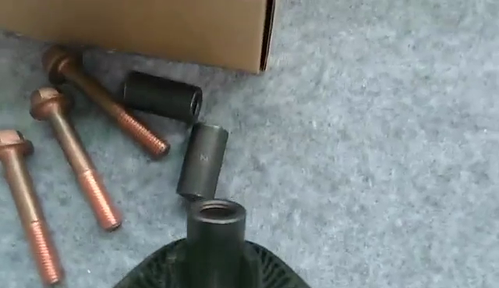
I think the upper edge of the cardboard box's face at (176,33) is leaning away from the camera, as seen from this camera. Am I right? no
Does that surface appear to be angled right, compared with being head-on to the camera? no
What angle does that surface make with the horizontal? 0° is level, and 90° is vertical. 86°
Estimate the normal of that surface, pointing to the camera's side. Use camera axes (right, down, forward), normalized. [-0.12, 0.96, -0.25]
